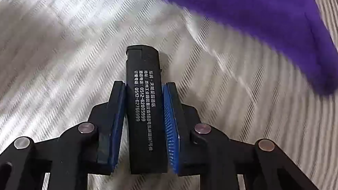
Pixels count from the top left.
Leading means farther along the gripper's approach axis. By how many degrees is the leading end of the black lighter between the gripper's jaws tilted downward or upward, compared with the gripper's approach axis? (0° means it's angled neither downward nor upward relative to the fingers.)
44 degrees upward
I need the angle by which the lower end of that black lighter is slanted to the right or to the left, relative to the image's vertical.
4 degrees to the right
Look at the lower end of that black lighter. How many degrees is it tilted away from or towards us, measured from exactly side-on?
11 degrees towards us
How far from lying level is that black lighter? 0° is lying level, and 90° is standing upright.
4 degrees
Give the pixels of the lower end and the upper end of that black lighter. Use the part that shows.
[149, 174] and [141, 44]
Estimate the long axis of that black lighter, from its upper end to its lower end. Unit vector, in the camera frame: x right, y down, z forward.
[0.11, 0.96, -0.24]
